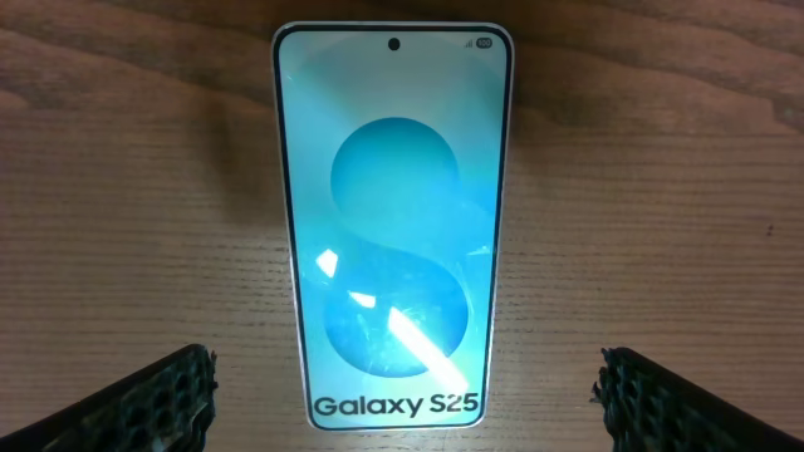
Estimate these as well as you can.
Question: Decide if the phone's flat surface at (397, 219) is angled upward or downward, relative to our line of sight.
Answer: down

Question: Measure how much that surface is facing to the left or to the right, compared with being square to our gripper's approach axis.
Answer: 4° right

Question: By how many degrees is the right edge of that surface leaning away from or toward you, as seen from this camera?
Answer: 3° away

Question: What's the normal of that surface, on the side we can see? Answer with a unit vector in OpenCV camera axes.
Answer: [0.06, 0.32, -0.94]

